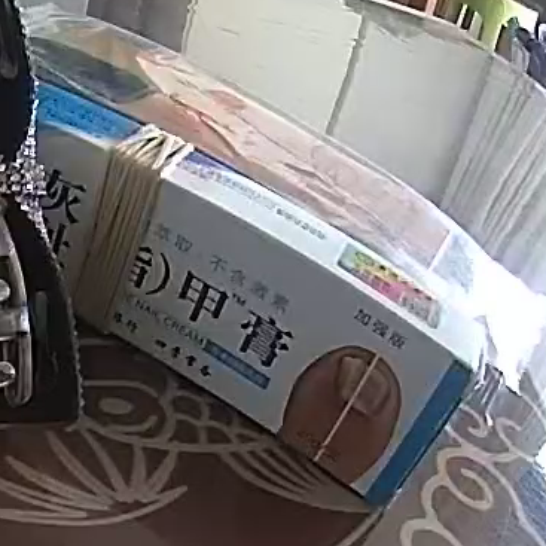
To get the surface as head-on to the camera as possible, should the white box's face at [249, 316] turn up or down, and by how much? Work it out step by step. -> Normal (right, down, forward): (-0.27, 0.38, -0.88)
Result: Turn it 26° up.
